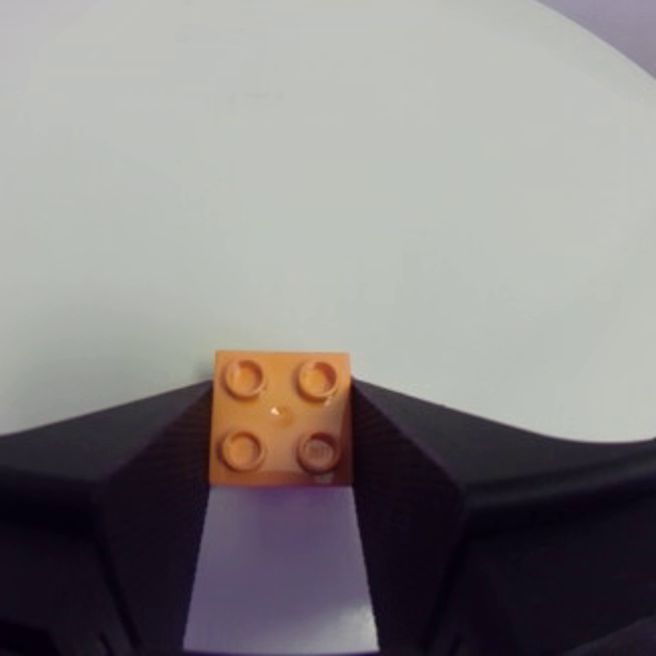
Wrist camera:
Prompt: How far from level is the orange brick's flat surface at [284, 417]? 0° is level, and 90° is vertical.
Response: 9 degrees

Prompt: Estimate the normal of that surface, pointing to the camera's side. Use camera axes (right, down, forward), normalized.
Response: x=0.12, y=-0.23, z=-0.96

